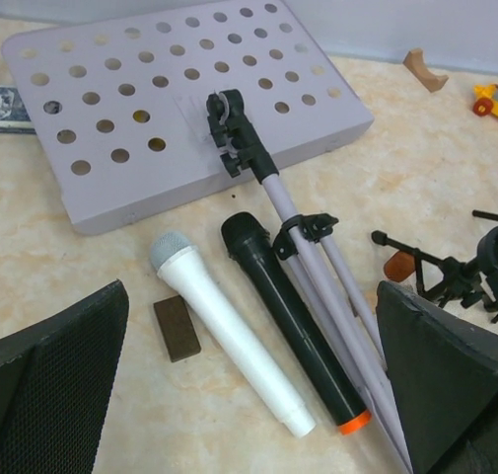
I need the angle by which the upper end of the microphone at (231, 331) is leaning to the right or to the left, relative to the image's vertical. 38 degrees to the left
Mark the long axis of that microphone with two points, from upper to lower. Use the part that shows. (158, 238) and (309, 431)
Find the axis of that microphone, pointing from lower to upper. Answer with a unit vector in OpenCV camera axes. [-0.63, -0.75, 0.20]
